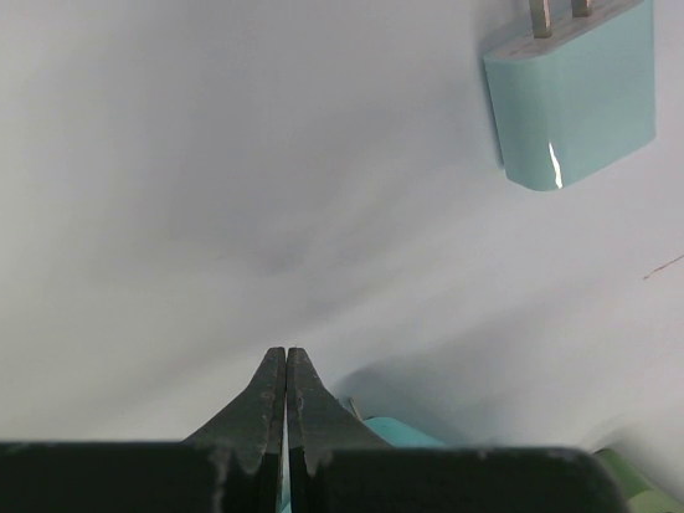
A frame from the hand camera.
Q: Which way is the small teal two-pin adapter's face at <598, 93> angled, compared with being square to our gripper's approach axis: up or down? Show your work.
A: Normal (right, down, forward): (0.31, 0.33, -0.89)
Fingers: (-0.07, -0.71, 0.70)
Result: up
